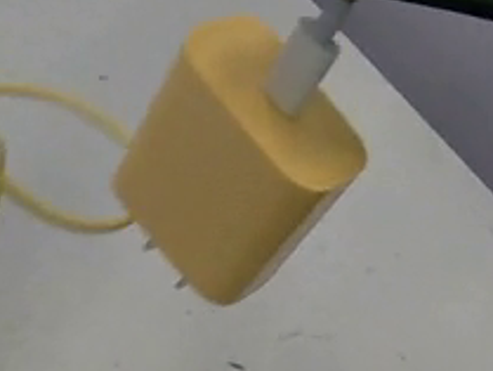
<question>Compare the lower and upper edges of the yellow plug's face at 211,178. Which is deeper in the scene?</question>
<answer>Lower</answer>
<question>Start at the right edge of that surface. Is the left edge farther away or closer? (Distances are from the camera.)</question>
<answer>Farther away</answer>
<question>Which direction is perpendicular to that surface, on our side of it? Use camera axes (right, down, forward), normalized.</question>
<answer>x=-0.52, y=0.29, z=-0.80</answer>
